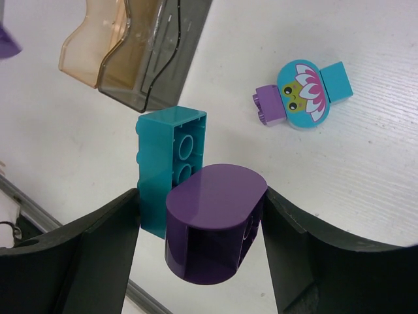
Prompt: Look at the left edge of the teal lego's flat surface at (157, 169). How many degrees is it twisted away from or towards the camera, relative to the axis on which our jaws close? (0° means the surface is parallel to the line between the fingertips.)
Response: Away from the camera by 23 deg.

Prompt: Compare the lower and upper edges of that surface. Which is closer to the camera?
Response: The upper edge.

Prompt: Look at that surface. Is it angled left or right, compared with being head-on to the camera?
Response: Left.

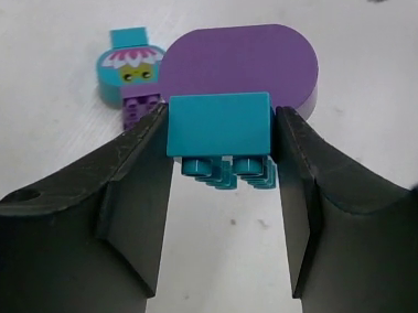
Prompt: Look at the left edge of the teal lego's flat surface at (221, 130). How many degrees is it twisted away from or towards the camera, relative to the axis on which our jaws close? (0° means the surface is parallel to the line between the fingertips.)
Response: Away from the camera by 7 deg.

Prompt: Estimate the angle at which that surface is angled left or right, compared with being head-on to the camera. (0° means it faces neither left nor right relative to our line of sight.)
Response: Left by 10 deg.

